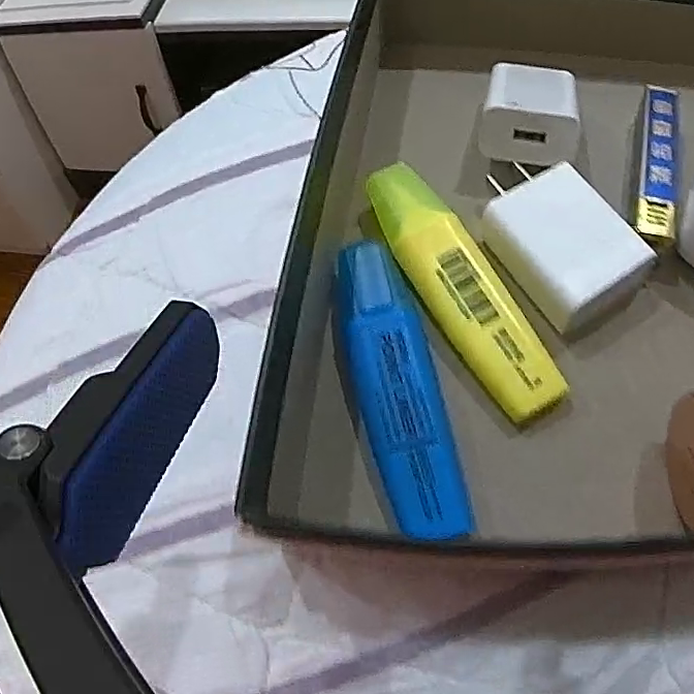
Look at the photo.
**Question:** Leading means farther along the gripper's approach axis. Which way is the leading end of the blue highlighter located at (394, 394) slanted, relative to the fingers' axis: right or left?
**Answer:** left

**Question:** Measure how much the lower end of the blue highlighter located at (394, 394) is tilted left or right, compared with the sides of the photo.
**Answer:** 16 degrees right

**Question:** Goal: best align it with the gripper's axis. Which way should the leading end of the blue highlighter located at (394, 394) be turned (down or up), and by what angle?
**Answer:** turn it 35 degrees down

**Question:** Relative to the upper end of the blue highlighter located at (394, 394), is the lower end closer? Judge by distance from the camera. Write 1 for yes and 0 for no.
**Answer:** 1

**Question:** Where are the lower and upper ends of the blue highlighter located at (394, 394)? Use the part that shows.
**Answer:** (440, 544) and (354, 242)

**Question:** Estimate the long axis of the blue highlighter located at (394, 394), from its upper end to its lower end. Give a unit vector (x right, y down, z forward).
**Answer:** [0.21, 0.91, -0.36]

